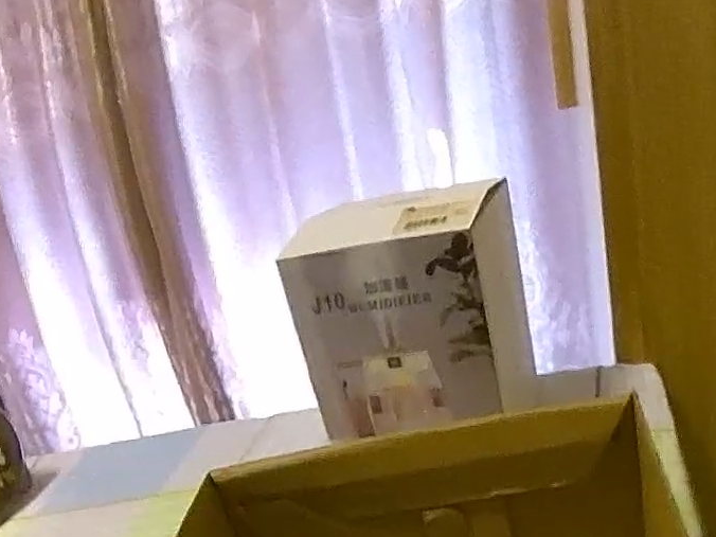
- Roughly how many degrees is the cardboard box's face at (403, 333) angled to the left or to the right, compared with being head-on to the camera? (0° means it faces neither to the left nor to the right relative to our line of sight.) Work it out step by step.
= Normal (right, down, forward): x=-0.32, y=0.32, z=-0.89
Result: Left by 17 degrees.
